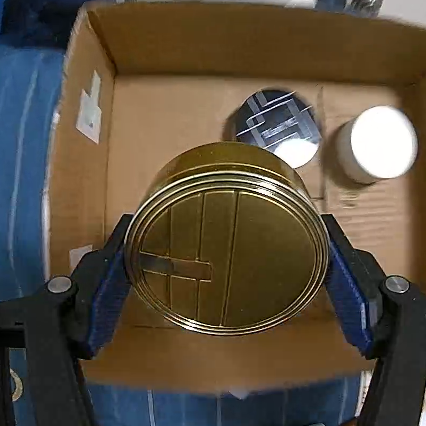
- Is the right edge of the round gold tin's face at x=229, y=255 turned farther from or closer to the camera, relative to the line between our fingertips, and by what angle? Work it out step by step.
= Normal (right, down, forward): (-0.03, 0.32, -0.95)
Line between the fingertips: (1.00, 0.01, -0.02)
Result: 0 degrees
